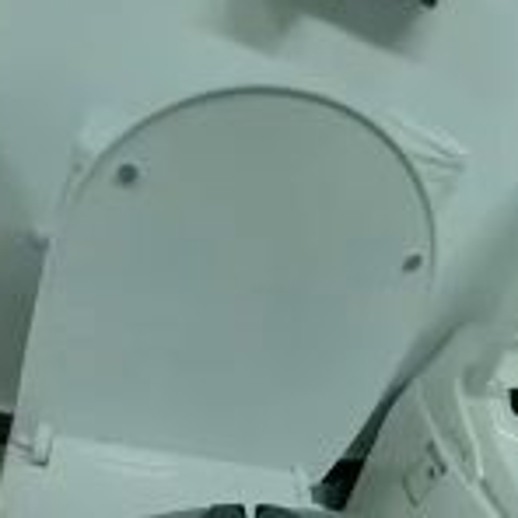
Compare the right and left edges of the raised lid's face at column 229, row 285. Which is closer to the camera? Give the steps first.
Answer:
Normal (right, down, forward): [0.21, 0.42, -0.88]
Result: the left edge
